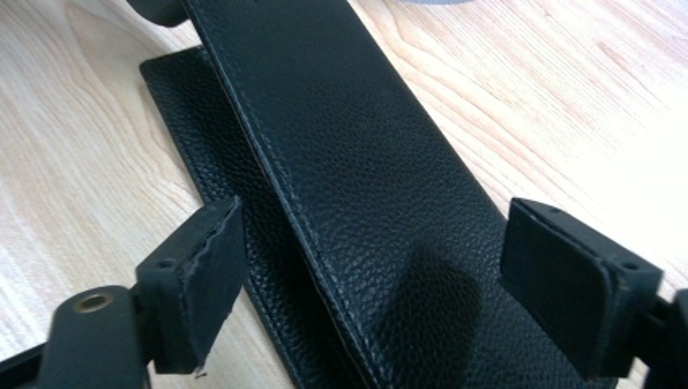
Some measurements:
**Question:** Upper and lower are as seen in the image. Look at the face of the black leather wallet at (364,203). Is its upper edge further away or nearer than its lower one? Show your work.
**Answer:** Normal (right, down, forward): x=0.30, y=-0.42, z=-0.86
Result: further away

